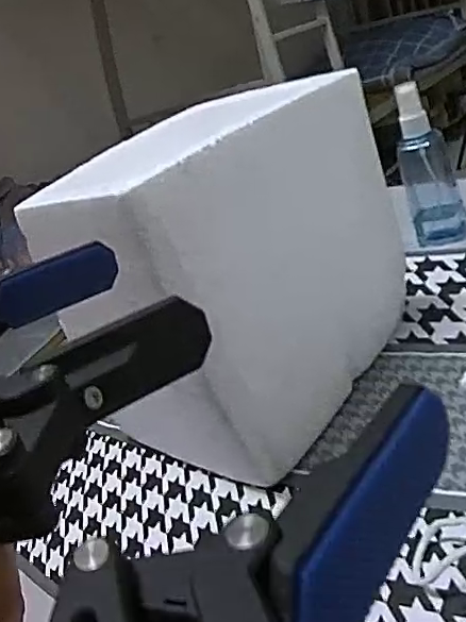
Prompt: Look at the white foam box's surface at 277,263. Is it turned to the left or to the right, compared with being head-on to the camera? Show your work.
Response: Normal (right, down, forward): [0.64, 0.05, -0.77]
Result: To the right

